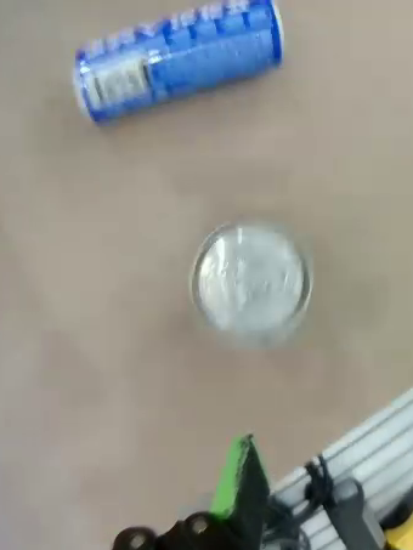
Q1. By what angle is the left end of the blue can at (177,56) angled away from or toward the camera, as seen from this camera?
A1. away by 1°

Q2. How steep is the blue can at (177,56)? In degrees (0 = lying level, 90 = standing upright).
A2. 2°

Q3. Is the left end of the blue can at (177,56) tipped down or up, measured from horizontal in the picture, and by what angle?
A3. down by 17°

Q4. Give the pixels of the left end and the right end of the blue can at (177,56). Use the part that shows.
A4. (76,93) and (282,30)

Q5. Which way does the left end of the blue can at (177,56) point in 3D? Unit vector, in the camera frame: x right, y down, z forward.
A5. (-0.95, 0.31, 0.09)

